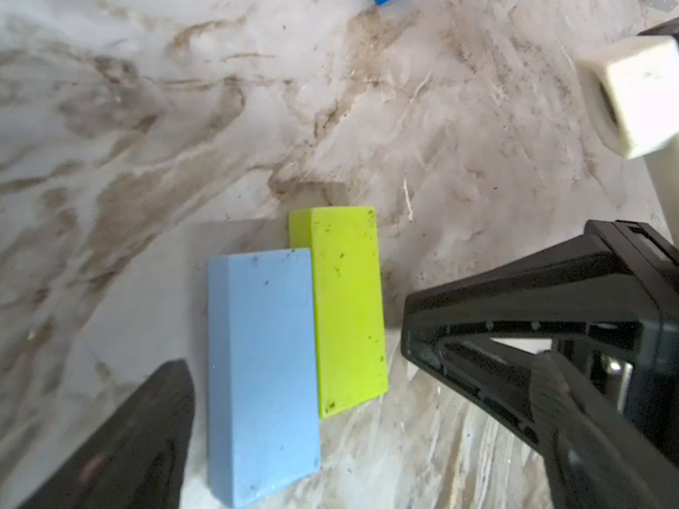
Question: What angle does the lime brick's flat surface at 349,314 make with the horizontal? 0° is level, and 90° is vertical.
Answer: 0 degrees

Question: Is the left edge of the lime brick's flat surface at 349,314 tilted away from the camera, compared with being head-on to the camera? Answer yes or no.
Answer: No

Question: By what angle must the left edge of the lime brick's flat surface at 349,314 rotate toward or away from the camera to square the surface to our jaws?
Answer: Turn it away from the camera by 41 degrees

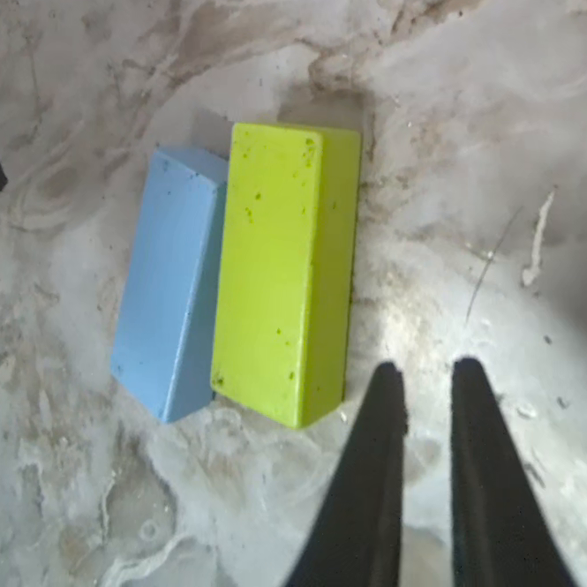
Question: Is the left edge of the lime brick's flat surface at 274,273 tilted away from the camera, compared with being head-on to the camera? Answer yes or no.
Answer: Yes

